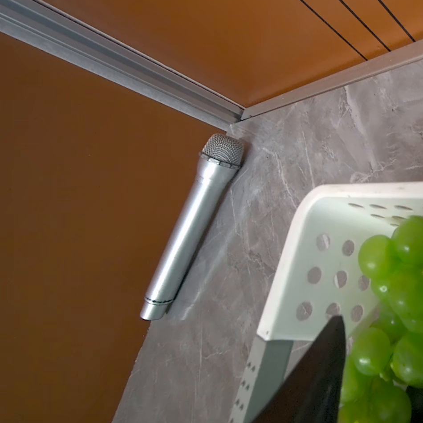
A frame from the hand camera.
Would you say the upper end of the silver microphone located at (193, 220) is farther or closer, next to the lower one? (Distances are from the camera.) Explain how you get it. Ends: upper (230, 137); lower (149, 320)
Axis, lower to upper (right, down, forward): (0.32, -0.90, -0.30)
Result: closer
